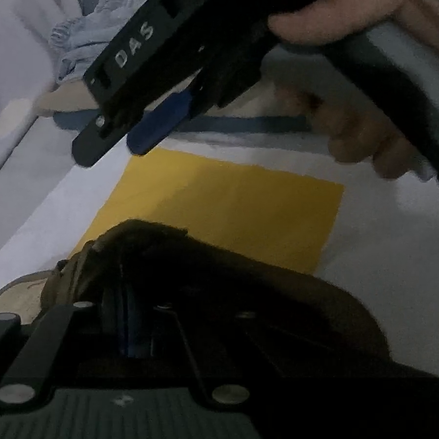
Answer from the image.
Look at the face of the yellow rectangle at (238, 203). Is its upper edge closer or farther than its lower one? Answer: farther
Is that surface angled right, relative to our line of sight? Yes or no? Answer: no
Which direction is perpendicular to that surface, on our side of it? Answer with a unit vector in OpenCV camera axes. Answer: [-0.40, -0.51, -0.76]
